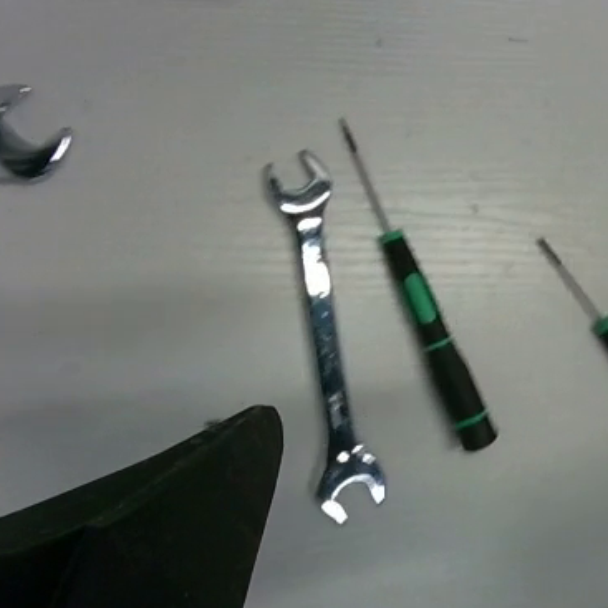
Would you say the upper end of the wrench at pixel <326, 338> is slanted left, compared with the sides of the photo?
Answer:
Yes.
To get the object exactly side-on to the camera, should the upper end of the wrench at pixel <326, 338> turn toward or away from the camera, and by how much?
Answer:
Turn it away from the camera by 5°.
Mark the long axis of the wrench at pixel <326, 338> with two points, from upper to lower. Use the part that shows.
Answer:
<294, 152> and <358, 520>
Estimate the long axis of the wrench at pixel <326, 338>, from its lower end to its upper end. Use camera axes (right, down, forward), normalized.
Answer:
x=-0.16, y=-0.99, z=-0.02
